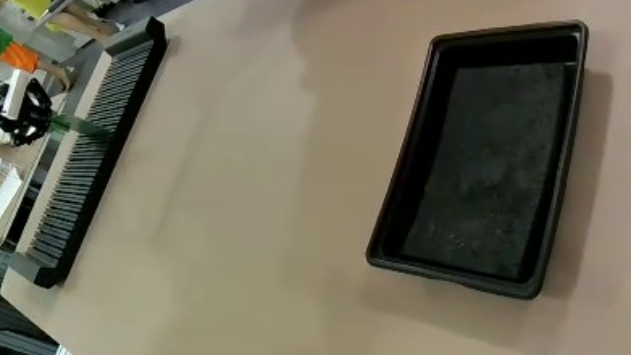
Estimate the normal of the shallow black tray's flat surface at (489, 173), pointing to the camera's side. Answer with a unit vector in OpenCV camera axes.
[-0.65, -0.45, -0.62]
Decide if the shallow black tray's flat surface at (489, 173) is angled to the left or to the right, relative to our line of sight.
left
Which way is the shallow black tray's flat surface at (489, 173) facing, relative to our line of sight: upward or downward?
up
